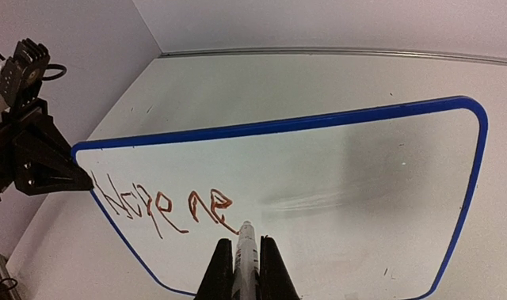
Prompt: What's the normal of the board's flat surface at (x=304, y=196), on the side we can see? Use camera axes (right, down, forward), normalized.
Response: (-0.22, 0.55, -0.81)

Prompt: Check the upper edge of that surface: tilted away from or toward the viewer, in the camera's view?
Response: toward

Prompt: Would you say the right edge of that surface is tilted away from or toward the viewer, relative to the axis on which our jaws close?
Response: toward

